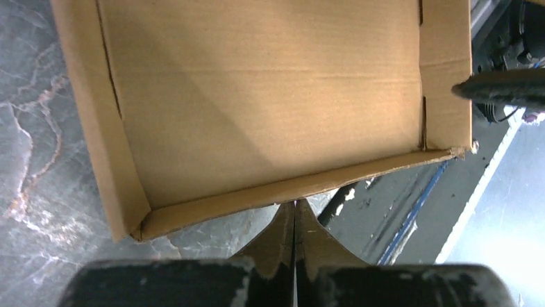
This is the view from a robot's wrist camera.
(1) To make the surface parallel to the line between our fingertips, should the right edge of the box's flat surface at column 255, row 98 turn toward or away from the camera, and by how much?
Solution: turn it 31 degrees toward the camera
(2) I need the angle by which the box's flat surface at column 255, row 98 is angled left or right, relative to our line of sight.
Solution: 24 degrees right
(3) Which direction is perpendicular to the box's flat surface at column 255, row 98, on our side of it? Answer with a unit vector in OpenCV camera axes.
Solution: x=0.45, y=0.06, z=-0.89
